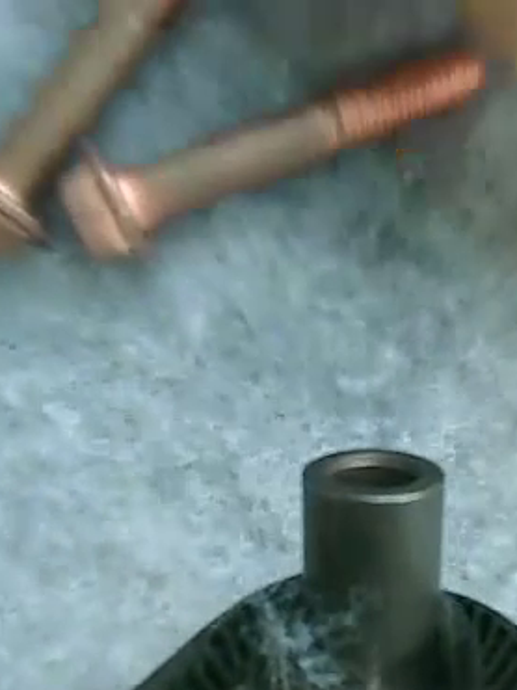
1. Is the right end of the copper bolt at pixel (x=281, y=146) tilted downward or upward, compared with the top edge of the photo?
up
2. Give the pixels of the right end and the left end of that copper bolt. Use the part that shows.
(x=485, y=67) and (x=74, y=225)
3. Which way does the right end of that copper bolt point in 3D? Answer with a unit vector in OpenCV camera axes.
[0.92, -0.40, 0.02]
